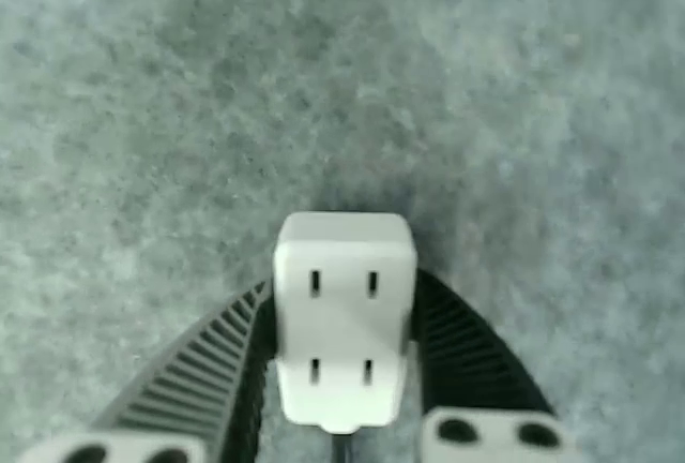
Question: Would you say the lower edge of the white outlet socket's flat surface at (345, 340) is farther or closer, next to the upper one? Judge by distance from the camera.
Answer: Farther

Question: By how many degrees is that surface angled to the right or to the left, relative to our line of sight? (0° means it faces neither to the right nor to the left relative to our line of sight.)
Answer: Right by 2°

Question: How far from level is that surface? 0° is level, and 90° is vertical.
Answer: 5°

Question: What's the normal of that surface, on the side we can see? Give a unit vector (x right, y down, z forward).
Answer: [0.03, 0.39, -0.92]

